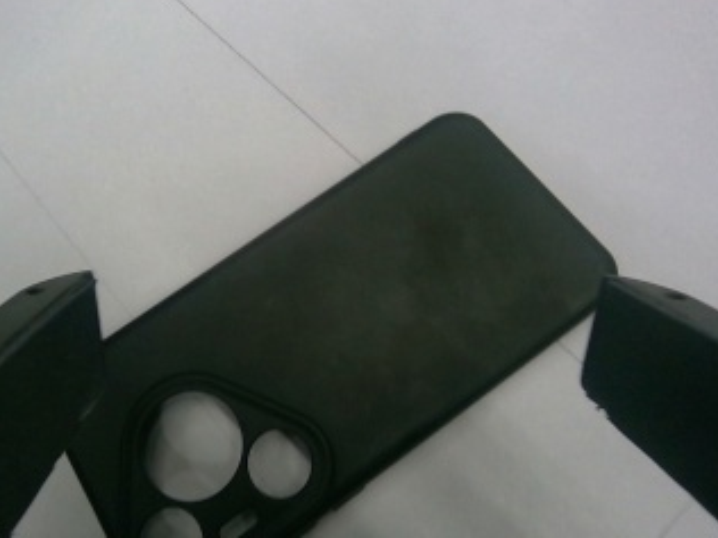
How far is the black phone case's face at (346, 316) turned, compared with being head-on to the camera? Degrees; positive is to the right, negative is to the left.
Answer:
2
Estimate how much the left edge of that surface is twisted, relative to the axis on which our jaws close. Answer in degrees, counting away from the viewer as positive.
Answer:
4
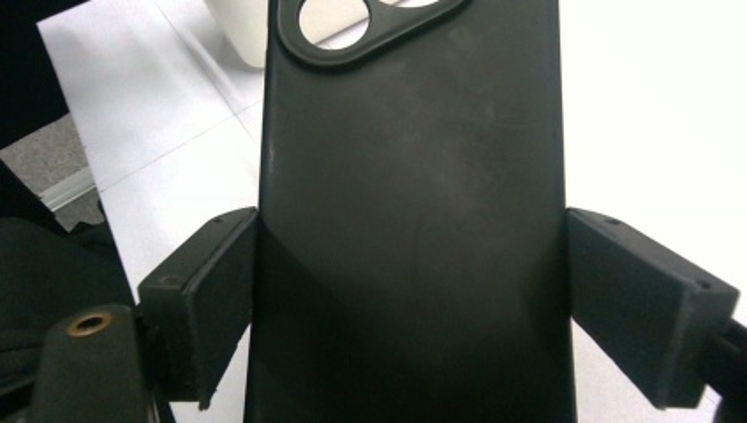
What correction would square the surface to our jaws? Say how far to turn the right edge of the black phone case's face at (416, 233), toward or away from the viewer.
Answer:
Turn it 1 deg away from the viewer.
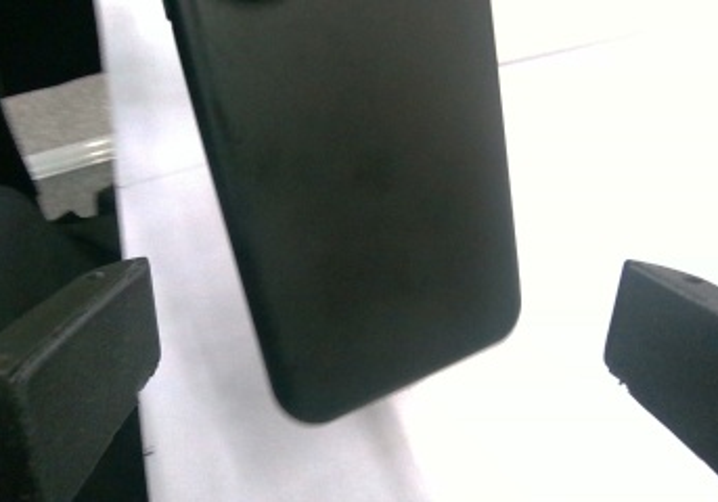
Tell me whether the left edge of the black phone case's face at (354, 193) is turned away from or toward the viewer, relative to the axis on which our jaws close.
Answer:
Toward the viewer.
